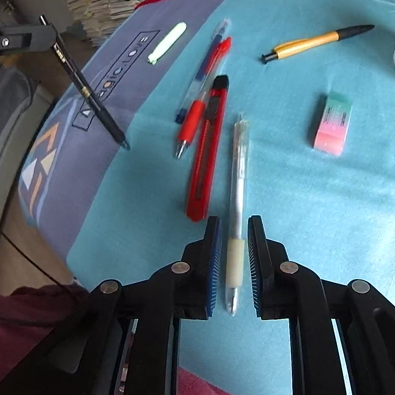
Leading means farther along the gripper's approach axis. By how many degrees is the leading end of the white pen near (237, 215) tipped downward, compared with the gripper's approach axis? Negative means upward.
-52
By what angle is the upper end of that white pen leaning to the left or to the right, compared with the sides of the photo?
Right by 3 degrees
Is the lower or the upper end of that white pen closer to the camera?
Lower
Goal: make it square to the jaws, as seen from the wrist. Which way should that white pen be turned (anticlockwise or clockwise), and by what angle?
Turn it anticlockwise by 3 degrees
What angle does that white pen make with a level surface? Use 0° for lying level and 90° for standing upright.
0 degrees
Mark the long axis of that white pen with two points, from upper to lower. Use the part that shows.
(241, 114) and (232, 315)
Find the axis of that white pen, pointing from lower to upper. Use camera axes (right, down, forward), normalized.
x=0.10, y=-0.97, z=0.23
